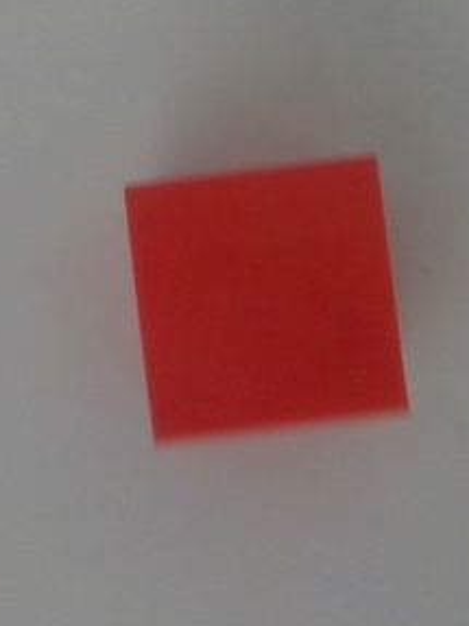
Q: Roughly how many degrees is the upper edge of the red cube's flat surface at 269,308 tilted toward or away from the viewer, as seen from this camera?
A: toward the viewer by 1°
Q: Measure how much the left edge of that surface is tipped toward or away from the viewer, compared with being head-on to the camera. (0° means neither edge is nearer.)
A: toward the viewer by 3°
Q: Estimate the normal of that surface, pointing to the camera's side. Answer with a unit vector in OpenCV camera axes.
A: (0.01, 0.01, -1.00)
